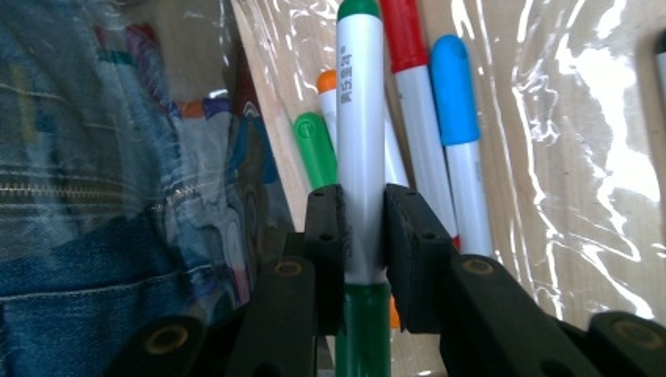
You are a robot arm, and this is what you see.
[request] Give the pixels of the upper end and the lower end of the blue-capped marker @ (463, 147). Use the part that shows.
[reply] (445, 35) and (479, 255)
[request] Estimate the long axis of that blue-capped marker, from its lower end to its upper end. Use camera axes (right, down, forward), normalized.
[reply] x=-0.21, y=-0.97, z=-0.15
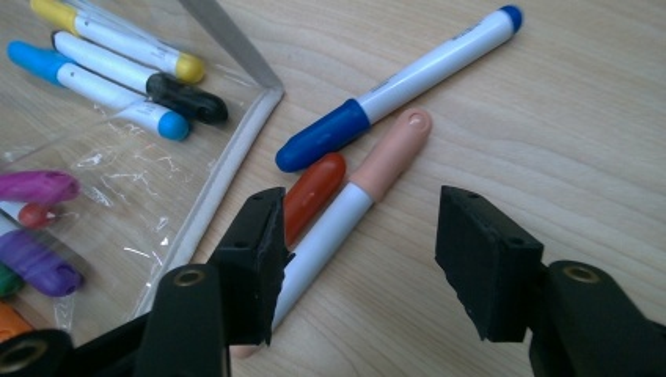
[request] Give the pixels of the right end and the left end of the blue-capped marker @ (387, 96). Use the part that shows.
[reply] (521, 13) and (277, 165)
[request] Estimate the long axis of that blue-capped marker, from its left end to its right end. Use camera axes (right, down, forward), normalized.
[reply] x=0.85, y=-0.53, z=0.02
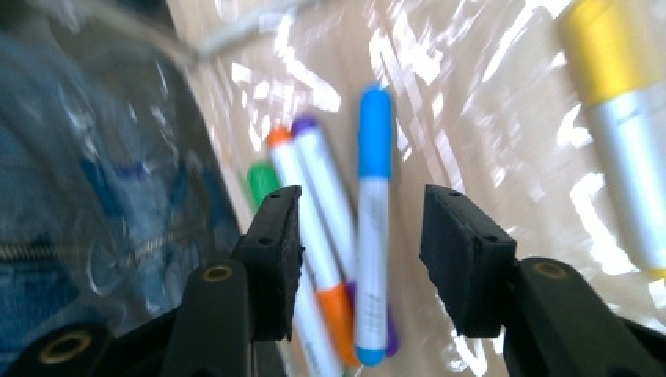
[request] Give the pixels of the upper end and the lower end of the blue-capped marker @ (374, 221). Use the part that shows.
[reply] (378, 87) and (369, 365)
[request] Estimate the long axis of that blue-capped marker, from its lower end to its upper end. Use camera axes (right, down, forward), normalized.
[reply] x=0.03, y=-1.00, z=-0.03
